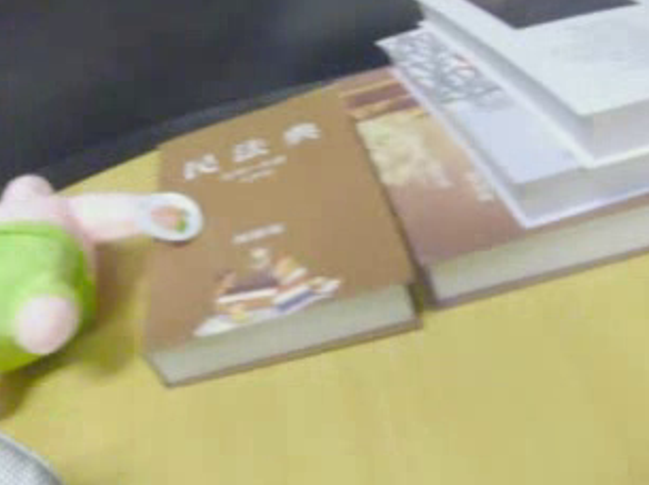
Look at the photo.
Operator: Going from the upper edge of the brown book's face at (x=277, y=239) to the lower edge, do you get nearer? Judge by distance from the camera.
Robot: yes
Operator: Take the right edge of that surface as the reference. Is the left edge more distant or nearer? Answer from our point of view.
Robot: more distant
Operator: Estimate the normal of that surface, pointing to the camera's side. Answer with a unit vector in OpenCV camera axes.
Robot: (-0.28, -0.73, -0.62)
